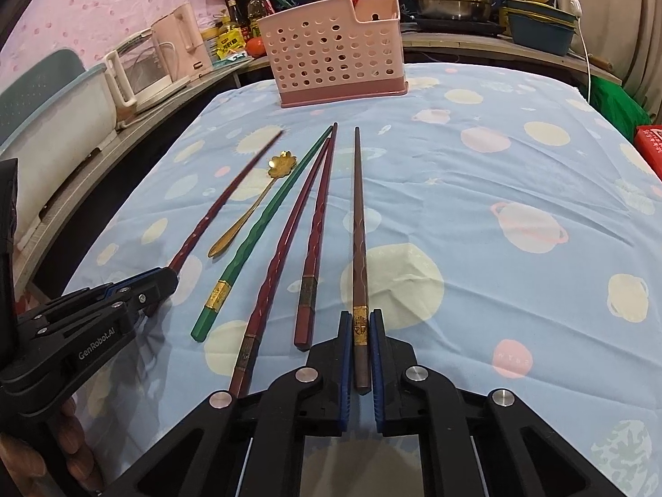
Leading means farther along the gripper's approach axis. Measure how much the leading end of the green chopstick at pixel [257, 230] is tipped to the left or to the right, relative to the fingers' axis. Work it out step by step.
Ends: upper [332, 126]; lower [195, 340]
Axis, lower to upper (right, down, forward): [0.32, -0.75, 0.58]
Fingers: [0.11, -0.24, 0.96]
Result: right by 18°
